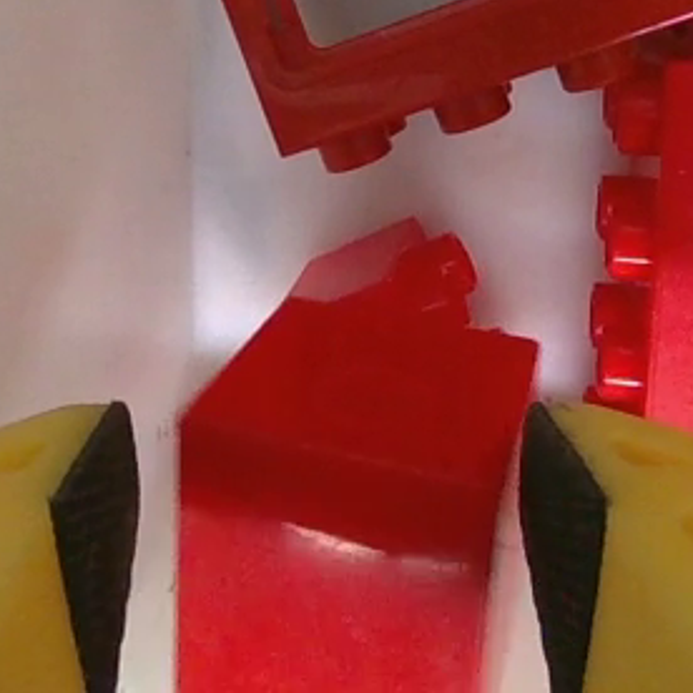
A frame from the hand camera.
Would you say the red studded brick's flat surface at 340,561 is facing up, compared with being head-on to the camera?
No
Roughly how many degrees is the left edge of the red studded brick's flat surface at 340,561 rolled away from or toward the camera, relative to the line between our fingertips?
12 degrees away
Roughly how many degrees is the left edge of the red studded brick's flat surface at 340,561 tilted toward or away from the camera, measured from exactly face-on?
13 degrees away
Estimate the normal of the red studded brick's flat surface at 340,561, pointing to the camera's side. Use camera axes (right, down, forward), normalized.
(-0.18, 0.39, -0.91)
